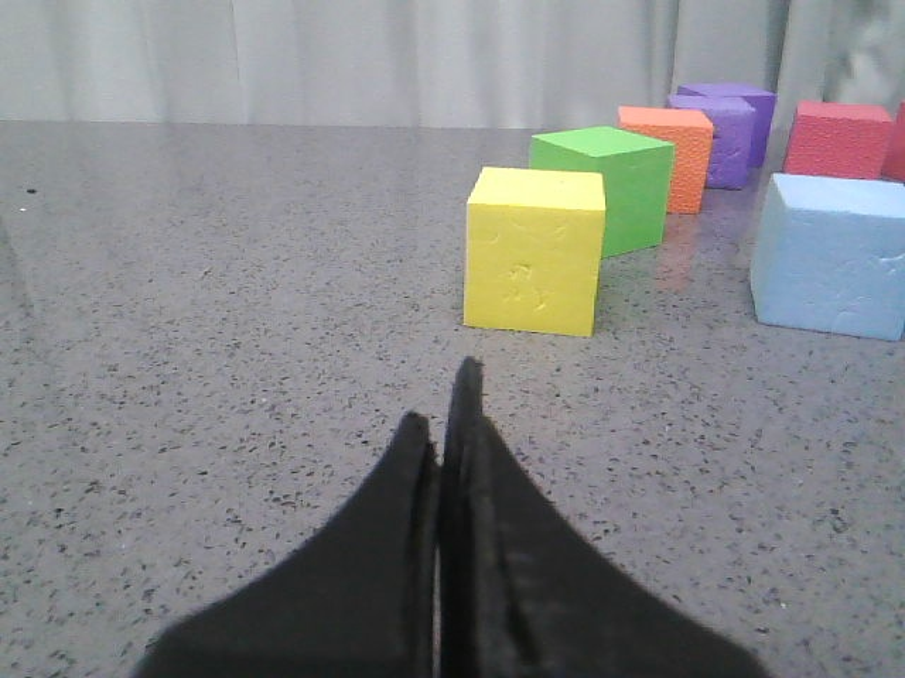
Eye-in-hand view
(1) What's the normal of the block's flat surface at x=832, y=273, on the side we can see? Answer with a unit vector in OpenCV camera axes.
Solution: (-0.29, 0.46, -0.84)
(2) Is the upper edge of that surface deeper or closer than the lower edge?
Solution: closer
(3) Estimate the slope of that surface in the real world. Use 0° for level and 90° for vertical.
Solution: 90°
